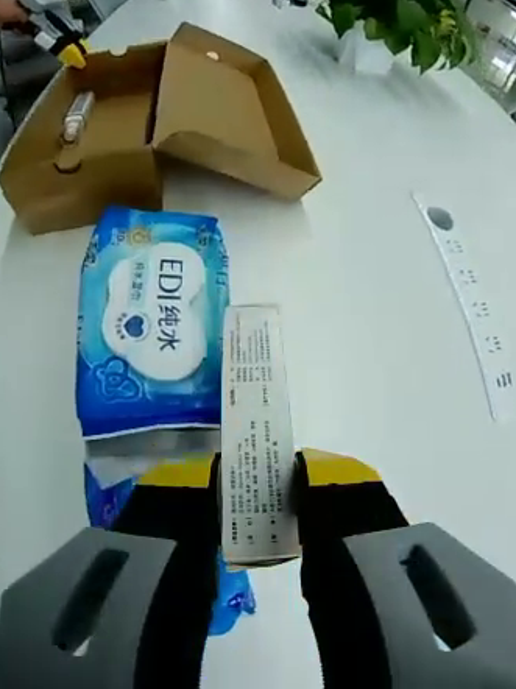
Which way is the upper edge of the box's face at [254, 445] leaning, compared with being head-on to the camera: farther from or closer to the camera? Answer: farther from the camera
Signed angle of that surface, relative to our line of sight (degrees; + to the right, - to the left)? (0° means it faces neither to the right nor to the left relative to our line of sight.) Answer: 0
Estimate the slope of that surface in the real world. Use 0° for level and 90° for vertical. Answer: 15 degrees
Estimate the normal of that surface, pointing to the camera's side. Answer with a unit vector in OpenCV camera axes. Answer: x=0.01, y=-0.55, z=-0.84
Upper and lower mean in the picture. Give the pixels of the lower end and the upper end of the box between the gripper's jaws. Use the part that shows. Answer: [262, 567] and [252, 305]
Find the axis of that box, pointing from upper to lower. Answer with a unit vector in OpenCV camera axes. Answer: x=0.04, y=0.83, z=-0.55
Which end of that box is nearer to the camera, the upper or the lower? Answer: the lower end
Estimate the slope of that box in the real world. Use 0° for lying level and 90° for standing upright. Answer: 14 degrees
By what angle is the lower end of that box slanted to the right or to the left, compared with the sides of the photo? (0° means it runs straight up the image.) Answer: 2 degrees to the right
